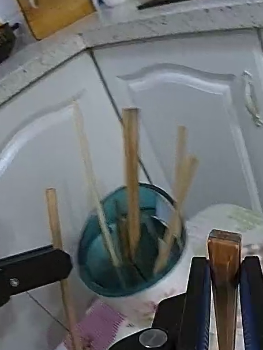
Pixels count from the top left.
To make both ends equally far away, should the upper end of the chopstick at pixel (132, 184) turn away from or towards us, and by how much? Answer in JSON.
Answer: {"turn": "away", "degrees": 13}
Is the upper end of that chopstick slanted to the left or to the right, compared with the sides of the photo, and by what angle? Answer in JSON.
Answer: {"direction": "left", "degrees": 1}
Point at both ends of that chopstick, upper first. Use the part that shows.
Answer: (131, 107) and (135, 261)
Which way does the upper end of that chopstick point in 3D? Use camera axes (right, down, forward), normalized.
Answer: [-0.02, -0.98, -0.19]
